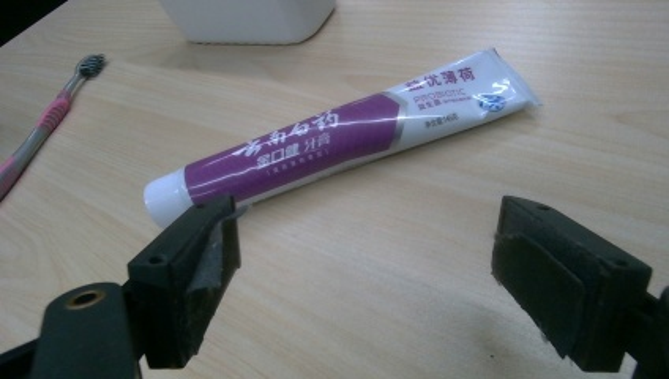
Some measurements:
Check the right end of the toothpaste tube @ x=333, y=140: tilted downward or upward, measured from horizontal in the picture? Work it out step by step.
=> Ends: right x=530, y=72; left x=146, y=206
Result: Up.
